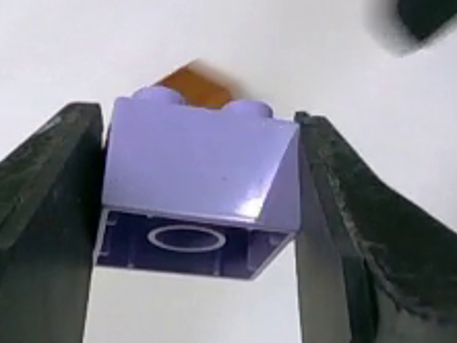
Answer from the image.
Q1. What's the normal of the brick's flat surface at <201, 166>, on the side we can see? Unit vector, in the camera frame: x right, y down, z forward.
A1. x=0.11, y=-0.24, z=-0.96

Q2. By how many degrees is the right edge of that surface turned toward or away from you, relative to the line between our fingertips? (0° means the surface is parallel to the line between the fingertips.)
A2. 6° away

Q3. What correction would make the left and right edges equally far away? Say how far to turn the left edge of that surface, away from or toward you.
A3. Turn it 5° away from me

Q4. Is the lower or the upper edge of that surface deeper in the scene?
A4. Upper

